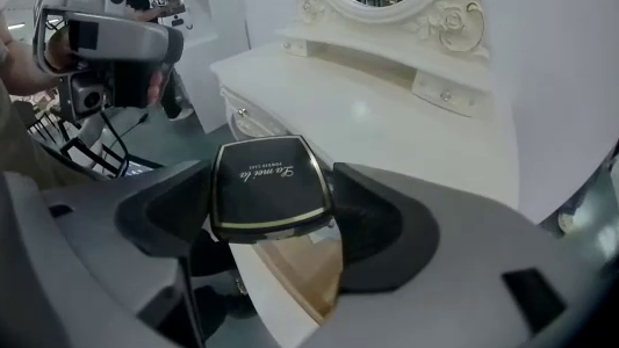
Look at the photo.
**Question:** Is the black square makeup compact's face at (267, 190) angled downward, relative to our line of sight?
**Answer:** no

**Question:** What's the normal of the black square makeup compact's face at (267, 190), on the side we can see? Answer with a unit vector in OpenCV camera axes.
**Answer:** [0.08, -0.44, -0.89]

